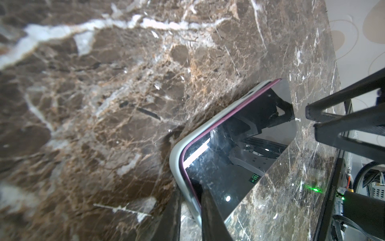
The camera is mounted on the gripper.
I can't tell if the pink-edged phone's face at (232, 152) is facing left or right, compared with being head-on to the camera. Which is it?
right
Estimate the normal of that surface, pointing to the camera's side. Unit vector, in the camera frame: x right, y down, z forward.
x=0.54, y=0.04, z=-0.84
